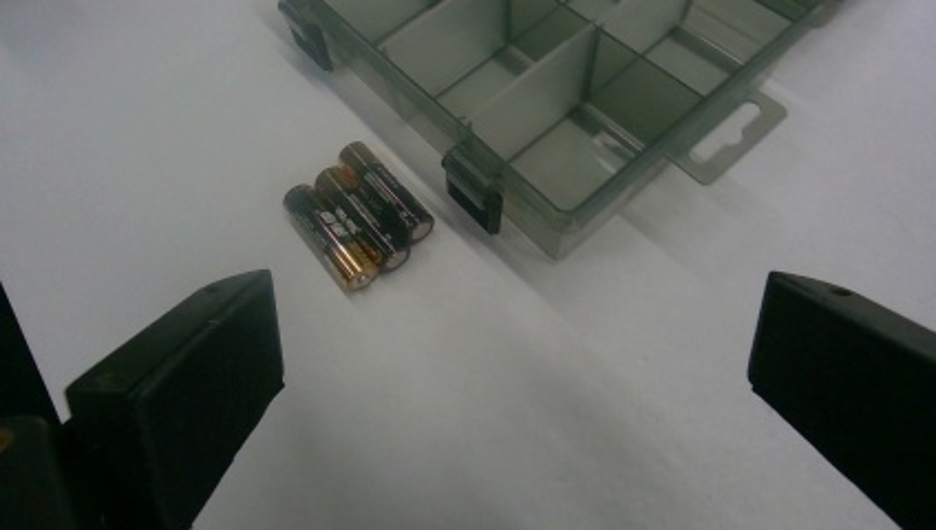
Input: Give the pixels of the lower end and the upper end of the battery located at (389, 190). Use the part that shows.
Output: (430, 231) and (347, 147)
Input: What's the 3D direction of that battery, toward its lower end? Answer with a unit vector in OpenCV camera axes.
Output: [0.67, 0.67, -0.31]
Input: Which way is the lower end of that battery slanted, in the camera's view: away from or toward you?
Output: toward
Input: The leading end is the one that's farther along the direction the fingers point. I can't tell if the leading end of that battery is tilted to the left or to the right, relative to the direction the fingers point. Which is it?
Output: left
